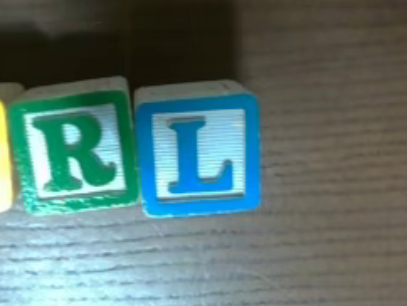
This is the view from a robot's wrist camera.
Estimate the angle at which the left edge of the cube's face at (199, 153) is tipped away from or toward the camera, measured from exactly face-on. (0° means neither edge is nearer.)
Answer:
toward the camera by 8 degrees
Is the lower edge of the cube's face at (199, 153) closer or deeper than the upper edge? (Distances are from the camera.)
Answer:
deeper
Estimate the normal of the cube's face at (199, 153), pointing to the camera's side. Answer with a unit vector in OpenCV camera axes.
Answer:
[0.14, 0.24, -0.96]
